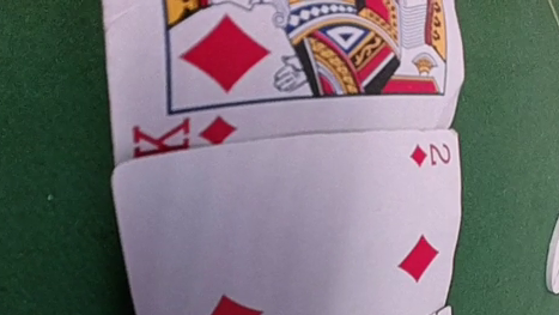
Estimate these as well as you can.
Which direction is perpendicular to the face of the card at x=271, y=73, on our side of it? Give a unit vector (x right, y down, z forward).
x=0.57, y=0.15, z=-0.81
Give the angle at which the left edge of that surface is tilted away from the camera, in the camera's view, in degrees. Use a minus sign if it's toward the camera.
-34
